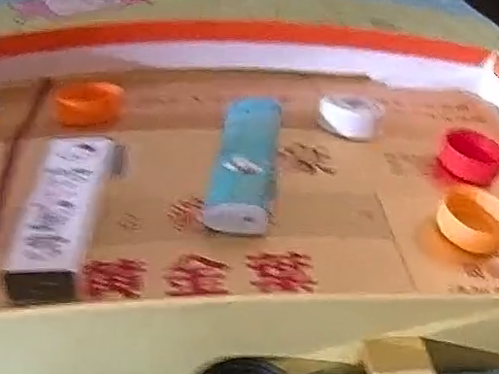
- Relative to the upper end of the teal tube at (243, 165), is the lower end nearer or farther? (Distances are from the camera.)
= nearer
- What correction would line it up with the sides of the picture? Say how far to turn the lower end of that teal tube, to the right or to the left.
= turn it 9° right
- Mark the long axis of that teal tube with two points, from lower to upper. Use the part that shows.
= (233, 235) and (254, 96)
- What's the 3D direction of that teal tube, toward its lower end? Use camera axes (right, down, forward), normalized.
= (-0.07, 0.59, -0.81)
